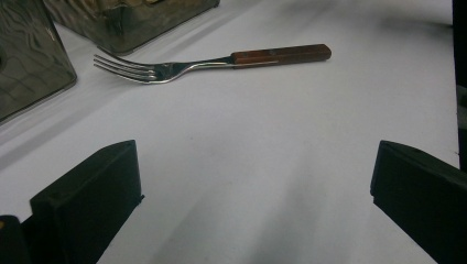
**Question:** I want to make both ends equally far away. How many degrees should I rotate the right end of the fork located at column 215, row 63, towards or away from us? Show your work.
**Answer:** Ends: right column 331, row 49; left column 97, row 79
Axis, left to right (right, down, forward): (0.95, -0.20, 0.25)
Result: turn it 16 degrees towards us

